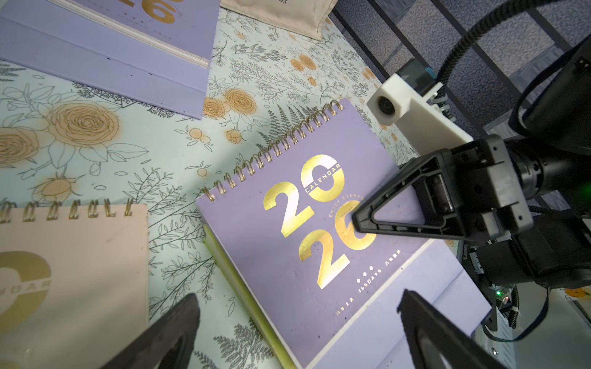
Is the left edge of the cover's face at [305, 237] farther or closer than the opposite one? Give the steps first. Normal (right, down, forward): x=0.18, y=-0.18, z=-0.97
Result: closer
